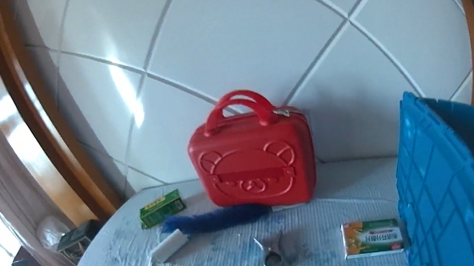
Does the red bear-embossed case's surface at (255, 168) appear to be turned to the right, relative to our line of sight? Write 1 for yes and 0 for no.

0

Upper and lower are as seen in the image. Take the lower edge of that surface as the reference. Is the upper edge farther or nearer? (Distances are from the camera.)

Nearer.

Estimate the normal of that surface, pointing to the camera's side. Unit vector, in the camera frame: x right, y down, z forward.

(-0.21, 0.43, -0.88)

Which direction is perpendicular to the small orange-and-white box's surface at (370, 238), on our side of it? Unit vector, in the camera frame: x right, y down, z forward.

(-0.31, -0.86, -0.42)

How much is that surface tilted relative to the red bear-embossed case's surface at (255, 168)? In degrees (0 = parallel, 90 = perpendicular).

86 degrees.

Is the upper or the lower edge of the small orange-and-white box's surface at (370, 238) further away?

The upper edge.

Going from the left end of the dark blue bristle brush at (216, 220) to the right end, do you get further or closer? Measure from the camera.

Closer.

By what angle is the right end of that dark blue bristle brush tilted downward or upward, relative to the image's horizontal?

Upward by 10 degrees.

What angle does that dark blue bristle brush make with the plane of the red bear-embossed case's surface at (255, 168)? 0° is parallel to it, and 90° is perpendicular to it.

12 degrees.

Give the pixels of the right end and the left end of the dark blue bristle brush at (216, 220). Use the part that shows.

(272, 210) and (161, 230)

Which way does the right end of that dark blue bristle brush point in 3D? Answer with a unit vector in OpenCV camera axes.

(0.96, -0.26, -0.12)

